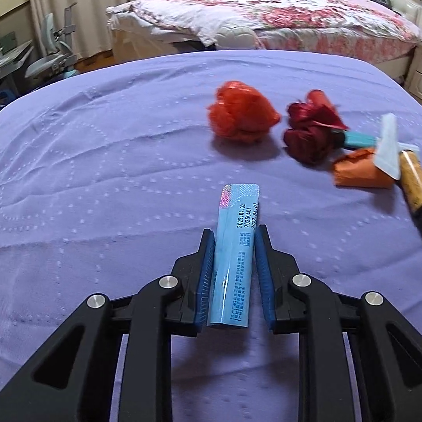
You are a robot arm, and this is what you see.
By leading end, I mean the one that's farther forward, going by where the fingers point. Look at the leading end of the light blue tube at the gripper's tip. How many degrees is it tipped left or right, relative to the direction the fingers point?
Right by 5 deg.
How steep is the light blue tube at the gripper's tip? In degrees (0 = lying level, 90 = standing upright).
6 deg.
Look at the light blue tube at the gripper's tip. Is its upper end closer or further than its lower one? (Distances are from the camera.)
Further.
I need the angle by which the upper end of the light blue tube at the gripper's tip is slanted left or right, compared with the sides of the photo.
Right by 5 deg.
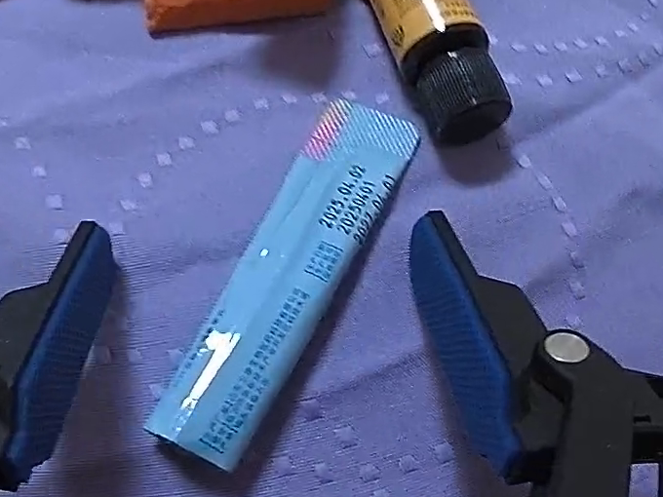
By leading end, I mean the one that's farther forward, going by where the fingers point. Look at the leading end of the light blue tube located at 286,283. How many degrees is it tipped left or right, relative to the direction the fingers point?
Right by 32 deg.
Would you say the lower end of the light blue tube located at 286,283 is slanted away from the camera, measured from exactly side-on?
No.
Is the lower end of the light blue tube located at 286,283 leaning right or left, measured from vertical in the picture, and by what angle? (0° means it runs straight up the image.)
Left by 30 deg.
